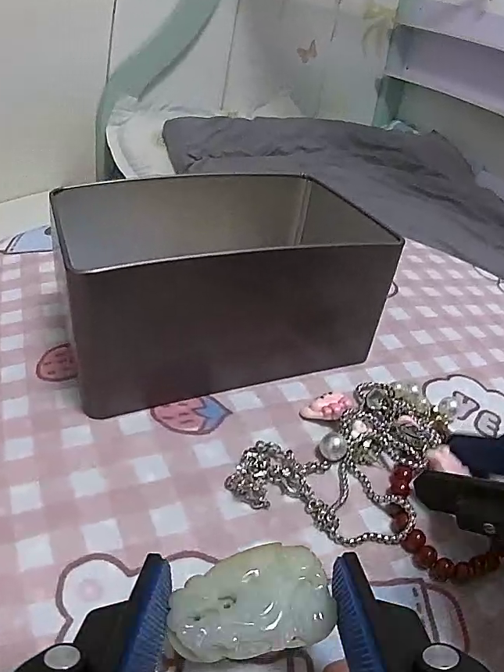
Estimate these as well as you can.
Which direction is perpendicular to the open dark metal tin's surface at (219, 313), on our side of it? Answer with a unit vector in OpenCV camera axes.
[0.41, 0.57, -0.71]
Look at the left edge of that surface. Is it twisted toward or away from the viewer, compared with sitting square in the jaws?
Toward.
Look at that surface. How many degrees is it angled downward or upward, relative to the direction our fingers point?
36° down.
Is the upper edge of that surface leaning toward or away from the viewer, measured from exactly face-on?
Toward.
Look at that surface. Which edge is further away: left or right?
Right.
